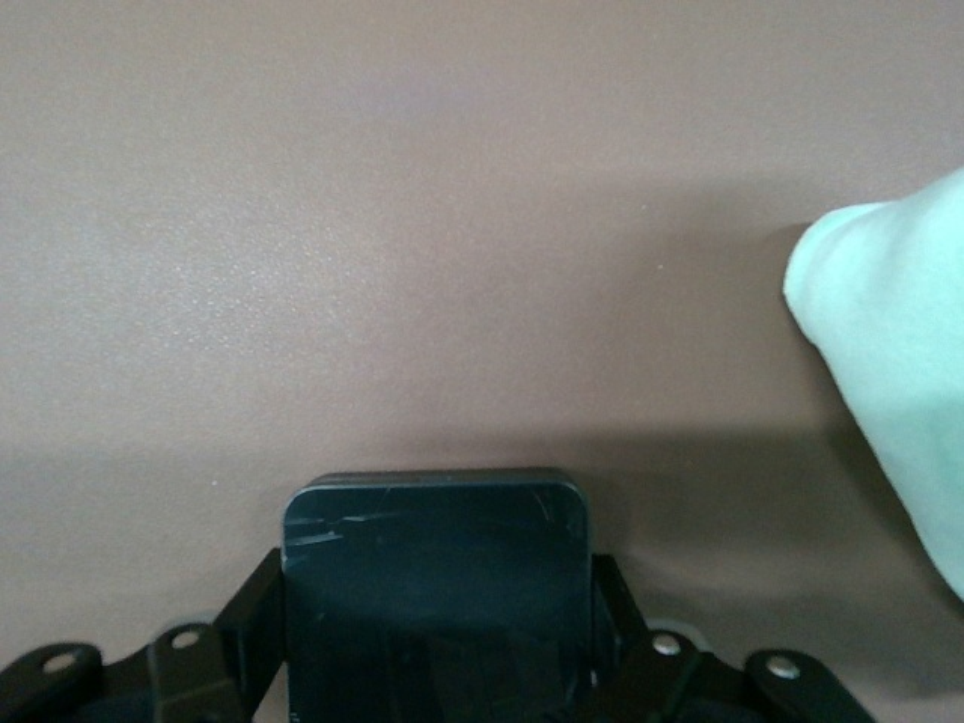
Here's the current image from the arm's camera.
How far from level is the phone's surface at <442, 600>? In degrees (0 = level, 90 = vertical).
2°
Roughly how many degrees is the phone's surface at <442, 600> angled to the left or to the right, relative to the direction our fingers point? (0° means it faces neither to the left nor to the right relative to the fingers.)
Left by 1°
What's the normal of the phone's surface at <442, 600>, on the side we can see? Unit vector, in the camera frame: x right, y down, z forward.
[-0.02, -0.01, -1.00]
